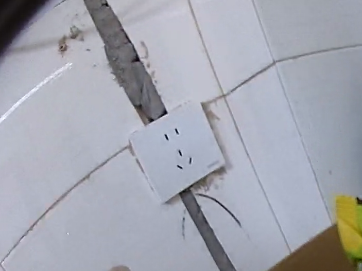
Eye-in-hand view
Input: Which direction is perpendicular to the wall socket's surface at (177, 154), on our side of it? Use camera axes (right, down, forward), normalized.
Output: [0.13, -0.14, -0.98]
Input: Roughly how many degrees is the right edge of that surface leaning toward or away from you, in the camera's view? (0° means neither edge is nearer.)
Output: 7 degrees away
